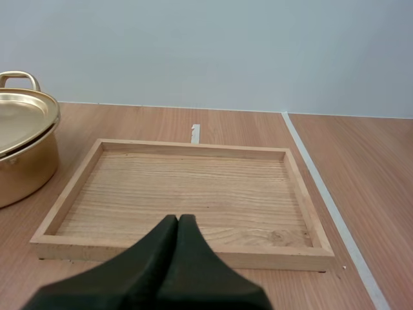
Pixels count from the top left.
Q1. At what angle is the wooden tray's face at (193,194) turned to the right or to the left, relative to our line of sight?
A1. to the right by 1°

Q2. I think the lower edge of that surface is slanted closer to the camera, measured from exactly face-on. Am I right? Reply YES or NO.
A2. YES

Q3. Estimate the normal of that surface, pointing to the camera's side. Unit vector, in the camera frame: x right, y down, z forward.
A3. (0.05, -0.79, -0.61)

